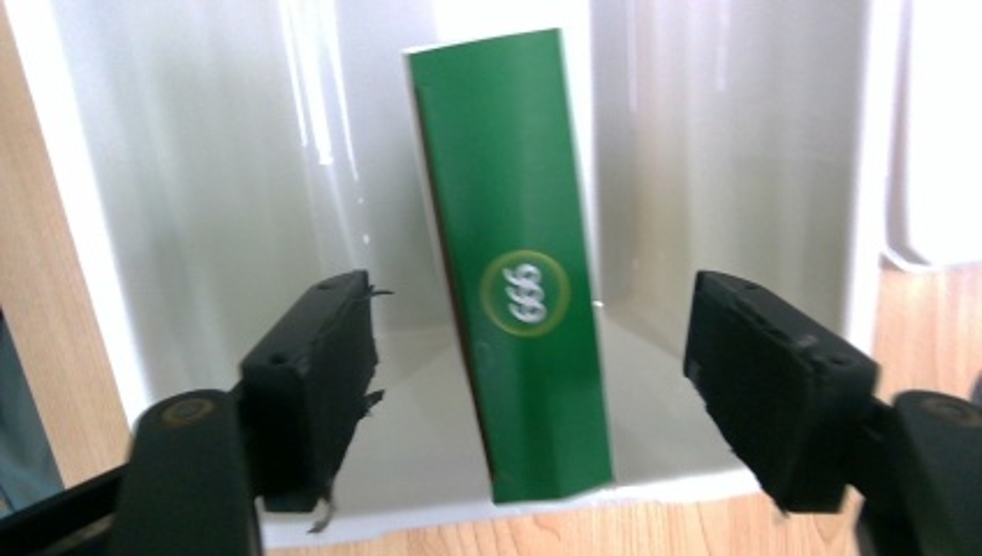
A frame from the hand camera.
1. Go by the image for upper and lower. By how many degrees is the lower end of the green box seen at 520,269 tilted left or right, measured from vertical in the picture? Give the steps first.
Ends: lower 560,497; upper 479,39
Result: 10 deg right
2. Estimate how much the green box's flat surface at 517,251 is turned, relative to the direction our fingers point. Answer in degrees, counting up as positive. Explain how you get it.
Normal (right, down, forward): (0.00, 0.19, -0.98)
Fingers: (-0.01, -0.30, 0.96)
Result: 6
